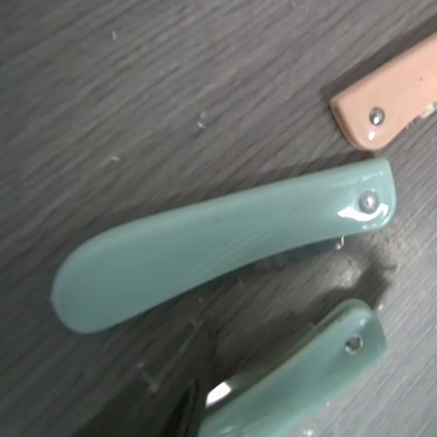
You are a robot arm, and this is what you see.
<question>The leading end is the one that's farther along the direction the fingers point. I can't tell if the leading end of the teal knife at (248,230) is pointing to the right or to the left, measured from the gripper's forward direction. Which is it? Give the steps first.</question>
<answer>Ends: right (395,184); left (50,293)
Axis, left to right (right, down, forward): x=0.96, y=-0.25, z=-0.08
Fingers: x=0.27, y=-0.60, z=0.75
Result: right</answer>
